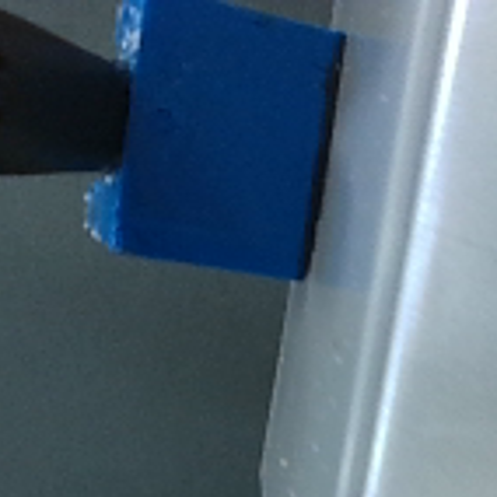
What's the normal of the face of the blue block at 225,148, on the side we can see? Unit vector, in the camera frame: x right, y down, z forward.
x=0.24, y=0.07, z=-0.97
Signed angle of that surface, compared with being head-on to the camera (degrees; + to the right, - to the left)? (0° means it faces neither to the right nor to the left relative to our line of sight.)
13
